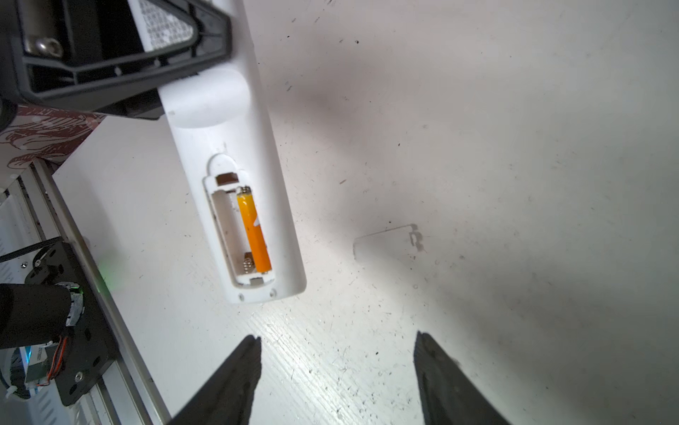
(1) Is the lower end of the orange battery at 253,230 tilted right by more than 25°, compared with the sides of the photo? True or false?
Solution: false
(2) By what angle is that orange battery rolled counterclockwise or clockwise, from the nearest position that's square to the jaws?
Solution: counterclockwise by 12°
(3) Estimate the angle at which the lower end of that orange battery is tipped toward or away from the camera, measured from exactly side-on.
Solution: away by 13°
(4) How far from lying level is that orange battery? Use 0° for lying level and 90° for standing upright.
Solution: 33°
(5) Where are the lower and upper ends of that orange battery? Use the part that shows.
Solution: 265,272 and 241,187
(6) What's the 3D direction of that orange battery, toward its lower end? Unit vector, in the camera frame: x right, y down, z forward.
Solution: x=0.20, y=0.95, z=0.24
